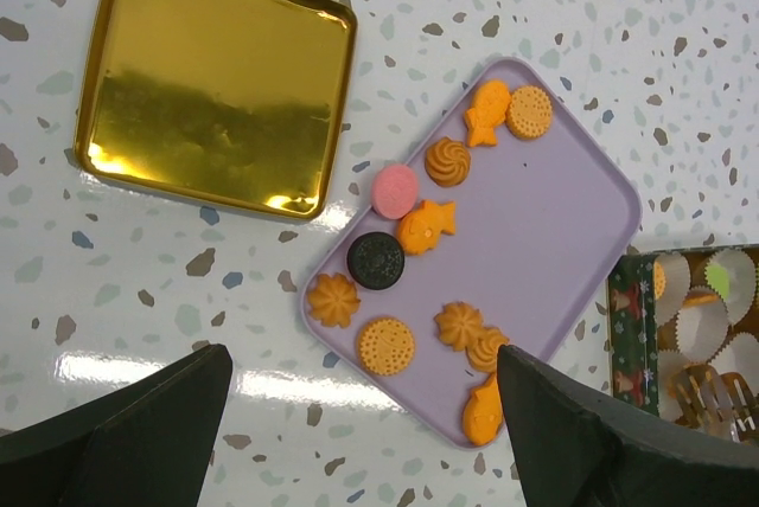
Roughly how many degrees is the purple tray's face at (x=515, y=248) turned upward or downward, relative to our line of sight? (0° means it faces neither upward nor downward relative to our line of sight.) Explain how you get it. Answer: Normal (right, down, forward): (0.30, -0.04, -0.95)
Result: Up by 3 degrees.
